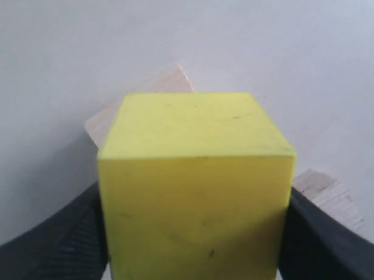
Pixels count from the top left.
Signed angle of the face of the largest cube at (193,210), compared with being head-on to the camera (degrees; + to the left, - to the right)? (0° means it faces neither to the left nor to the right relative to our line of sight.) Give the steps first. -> Normal (right, down, forward): x=0.06, y=0.45, z=-0.89
Result: -6
